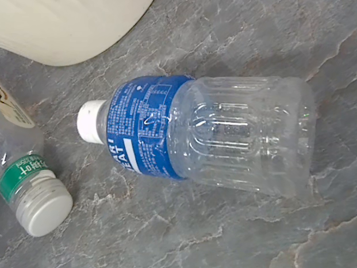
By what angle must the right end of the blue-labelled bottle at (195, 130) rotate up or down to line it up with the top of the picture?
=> turn it up by 2°
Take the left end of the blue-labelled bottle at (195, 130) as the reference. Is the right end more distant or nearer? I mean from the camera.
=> nearer
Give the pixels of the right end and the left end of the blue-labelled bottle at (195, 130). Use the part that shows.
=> (316, 135) and (77, 126)
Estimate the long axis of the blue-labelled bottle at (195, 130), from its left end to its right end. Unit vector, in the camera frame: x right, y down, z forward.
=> [0.88, 0.04, -0.48]
